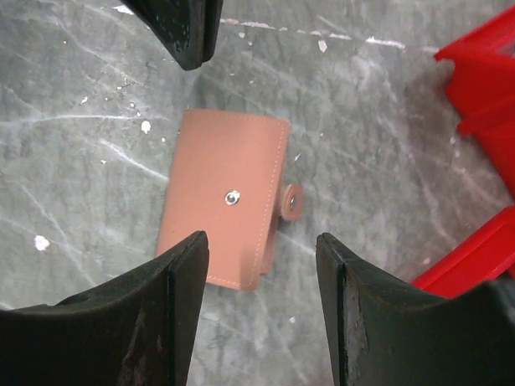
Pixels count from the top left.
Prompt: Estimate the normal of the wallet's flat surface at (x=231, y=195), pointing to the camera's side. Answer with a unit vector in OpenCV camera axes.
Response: x=-0.32, y=-0.10, z=-0.94

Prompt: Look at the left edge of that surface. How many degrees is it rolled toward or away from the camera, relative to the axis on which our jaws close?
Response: Away by 16 degrees.

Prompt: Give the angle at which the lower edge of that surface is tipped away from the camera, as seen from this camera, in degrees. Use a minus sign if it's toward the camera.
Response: -6

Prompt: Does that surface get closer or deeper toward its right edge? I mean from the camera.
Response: Closer.

